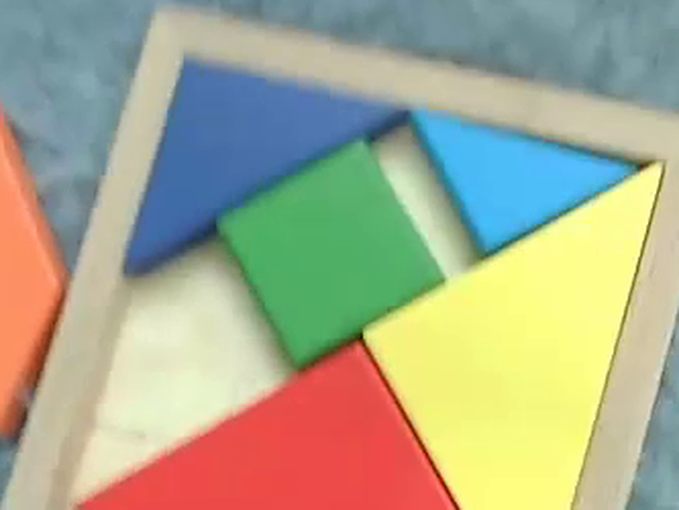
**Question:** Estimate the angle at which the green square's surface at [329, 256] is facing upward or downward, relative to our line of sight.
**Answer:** up by 17 deg

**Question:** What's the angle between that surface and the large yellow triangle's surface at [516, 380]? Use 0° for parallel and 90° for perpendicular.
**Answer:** 2 deg

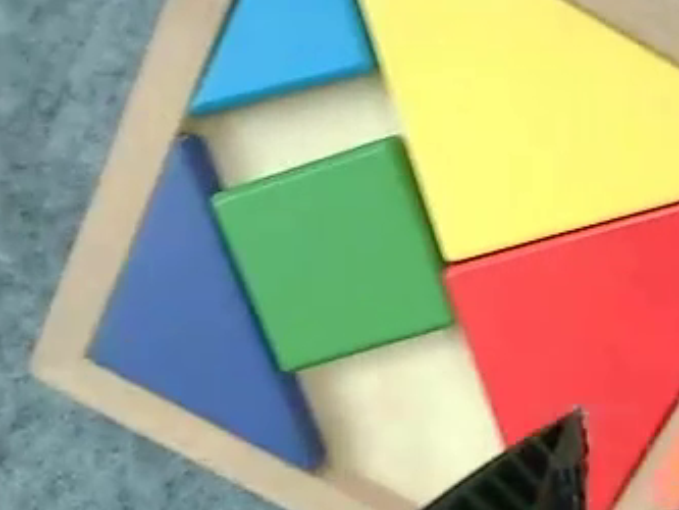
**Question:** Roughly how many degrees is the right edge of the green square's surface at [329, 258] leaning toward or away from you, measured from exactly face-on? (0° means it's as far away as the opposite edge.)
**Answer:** toward by 23 deg

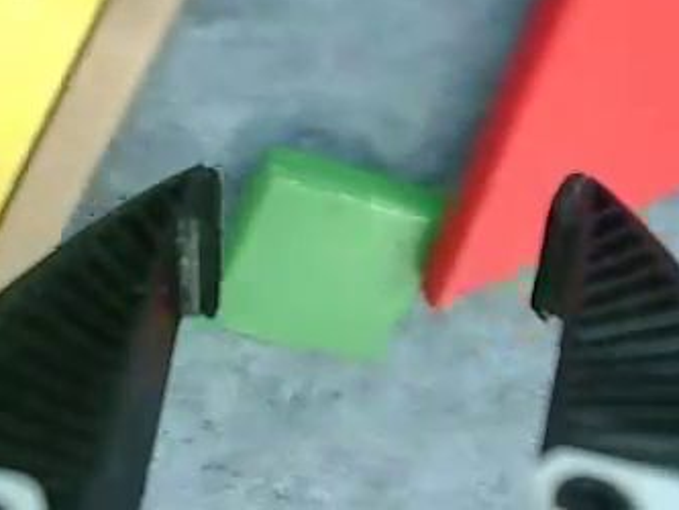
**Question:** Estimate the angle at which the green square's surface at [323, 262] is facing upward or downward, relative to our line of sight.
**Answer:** down by 39 deg

